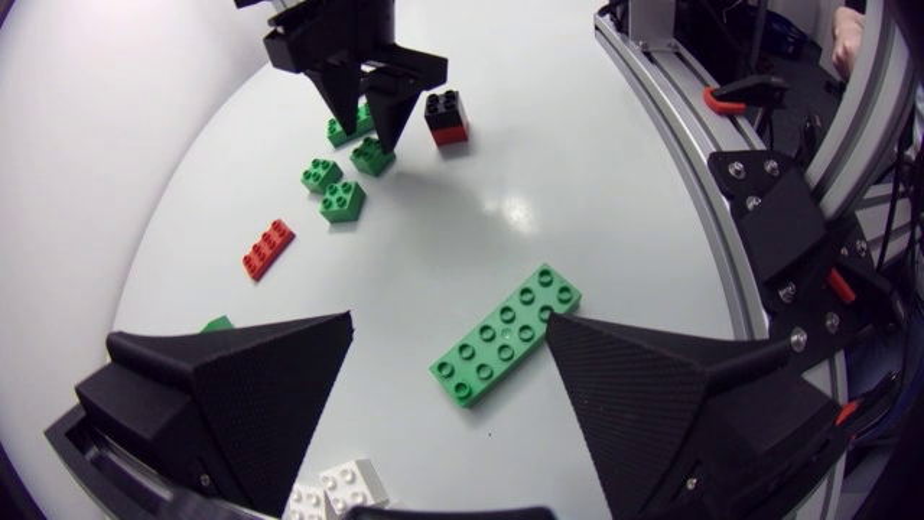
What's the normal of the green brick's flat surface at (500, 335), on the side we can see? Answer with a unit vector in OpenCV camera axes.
[-0.22, -0.44, -0.87]
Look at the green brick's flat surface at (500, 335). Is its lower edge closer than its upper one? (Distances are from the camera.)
yes
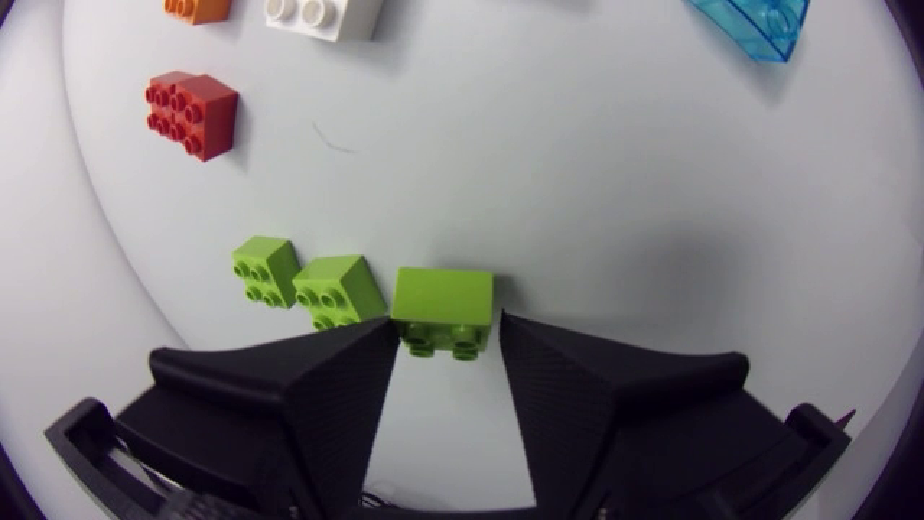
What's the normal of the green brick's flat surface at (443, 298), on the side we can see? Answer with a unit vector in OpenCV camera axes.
[0.01, -0.46, -0.89]
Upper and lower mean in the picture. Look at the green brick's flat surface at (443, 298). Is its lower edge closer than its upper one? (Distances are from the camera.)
yes
